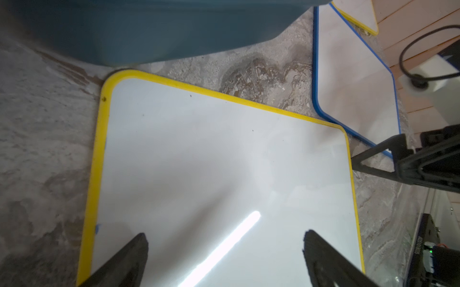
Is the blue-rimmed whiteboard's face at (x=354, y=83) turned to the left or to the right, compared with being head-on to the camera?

right

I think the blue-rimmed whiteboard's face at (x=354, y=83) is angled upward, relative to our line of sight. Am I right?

yes

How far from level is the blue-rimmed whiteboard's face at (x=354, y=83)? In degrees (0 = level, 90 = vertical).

0 degrees

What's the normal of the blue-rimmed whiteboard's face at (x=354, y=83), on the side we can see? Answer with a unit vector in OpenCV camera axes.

[0.49, -0.17, -0.86]

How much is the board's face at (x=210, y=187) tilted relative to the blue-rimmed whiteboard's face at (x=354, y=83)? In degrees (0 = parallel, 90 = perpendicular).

0 degrees

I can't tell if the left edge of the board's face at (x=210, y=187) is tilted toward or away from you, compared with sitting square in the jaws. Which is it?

toward

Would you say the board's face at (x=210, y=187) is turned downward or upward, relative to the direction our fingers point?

up

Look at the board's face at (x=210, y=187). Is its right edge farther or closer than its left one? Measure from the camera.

farther

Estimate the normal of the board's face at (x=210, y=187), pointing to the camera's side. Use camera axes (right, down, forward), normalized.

[0.49, -0.17, -0.86]

